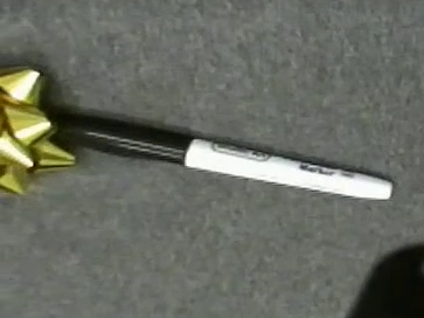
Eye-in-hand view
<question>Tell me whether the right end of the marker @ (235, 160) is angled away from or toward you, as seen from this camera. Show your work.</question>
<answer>Ends: right (392, 192); left (50, 123)
Axis, left to right (right, down, forward): x=0.96, y=0.25, z=-0.16
Result: Toward.</answer>
